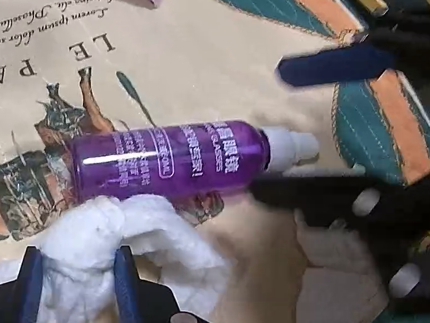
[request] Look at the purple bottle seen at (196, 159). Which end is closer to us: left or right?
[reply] Left
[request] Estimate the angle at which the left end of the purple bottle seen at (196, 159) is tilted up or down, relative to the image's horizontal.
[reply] 6° down
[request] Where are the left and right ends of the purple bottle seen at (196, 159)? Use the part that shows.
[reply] (72, 173) and (318, 145)
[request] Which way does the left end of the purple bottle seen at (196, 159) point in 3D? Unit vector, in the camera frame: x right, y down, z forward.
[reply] [-0.88, 0.10, -0.46]
